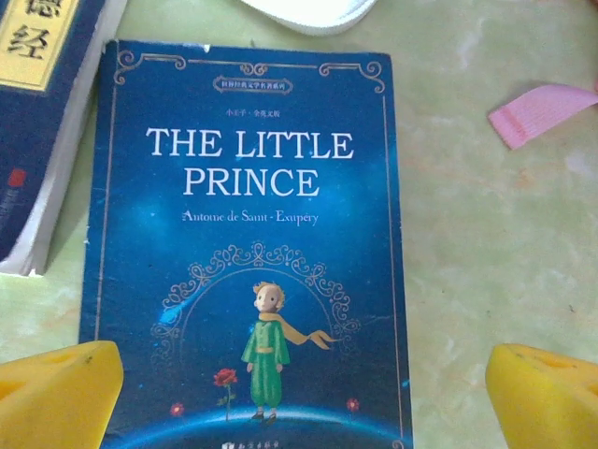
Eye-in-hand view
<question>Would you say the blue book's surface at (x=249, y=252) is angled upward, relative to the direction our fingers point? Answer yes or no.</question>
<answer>yes</answer>
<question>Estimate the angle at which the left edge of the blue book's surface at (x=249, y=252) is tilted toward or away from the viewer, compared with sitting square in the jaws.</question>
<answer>toward the viewer by 8°</answer>
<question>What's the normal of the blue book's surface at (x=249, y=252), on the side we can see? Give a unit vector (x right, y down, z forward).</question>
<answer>x=0.12, y=-0.17, z=-0.98</answer>
